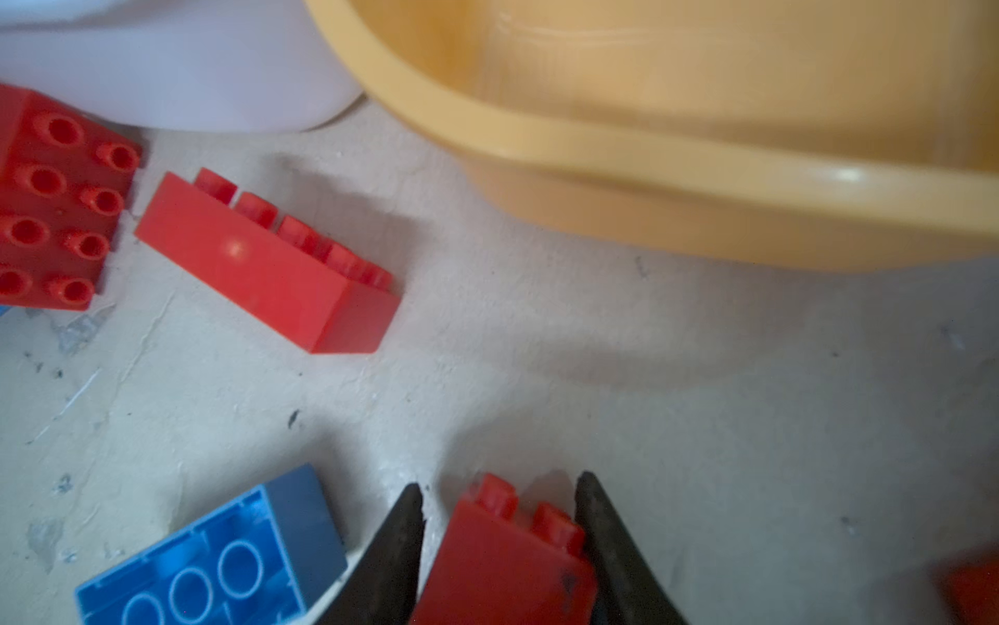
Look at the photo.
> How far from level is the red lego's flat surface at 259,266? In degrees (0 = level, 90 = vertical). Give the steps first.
Normal (right, down, forward): x=-0.10, y=-0.04, z=-0.99
Up: x=-0.13, y=-0.10, z=-0.99
Result: 4°.
